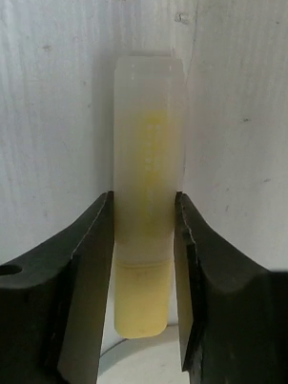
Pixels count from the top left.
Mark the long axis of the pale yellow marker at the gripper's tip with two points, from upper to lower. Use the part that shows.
x=149, y=55 and x=145, y=338

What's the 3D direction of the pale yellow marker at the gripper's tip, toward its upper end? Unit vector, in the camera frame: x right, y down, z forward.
(0.01, -0.94, -0.35)

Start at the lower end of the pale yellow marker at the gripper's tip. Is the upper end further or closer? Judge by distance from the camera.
Closer.

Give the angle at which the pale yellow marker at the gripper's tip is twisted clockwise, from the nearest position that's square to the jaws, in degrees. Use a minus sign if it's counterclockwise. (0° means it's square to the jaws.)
1

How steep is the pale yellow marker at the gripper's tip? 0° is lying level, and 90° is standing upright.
7°.

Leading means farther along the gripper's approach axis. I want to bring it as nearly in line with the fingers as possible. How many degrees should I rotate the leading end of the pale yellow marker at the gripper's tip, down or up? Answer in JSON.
{"turn": "down", "degrees": 55}

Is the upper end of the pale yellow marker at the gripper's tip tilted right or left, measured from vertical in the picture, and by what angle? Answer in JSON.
{"direction": "right", "degrees": 1}

